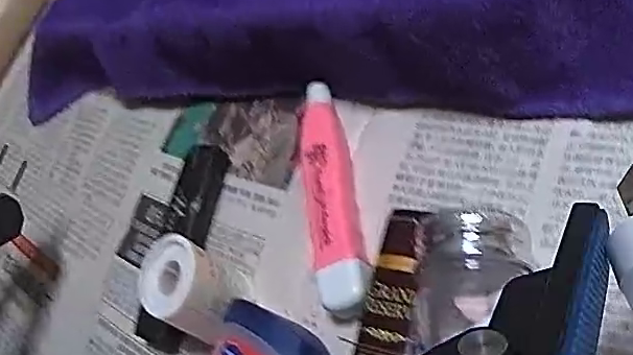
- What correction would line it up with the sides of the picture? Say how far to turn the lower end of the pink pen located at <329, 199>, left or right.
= Turn it left by 7°.
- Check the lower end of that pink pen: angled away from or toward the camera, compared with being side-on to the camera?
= Toward the camera.
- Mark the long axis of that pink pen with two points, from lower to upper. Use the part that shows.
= <348, 315> and <318, 82>
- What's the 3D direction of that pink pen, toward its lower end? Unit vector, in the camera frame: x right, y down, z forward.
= (0.07, 0.81, -0.58)
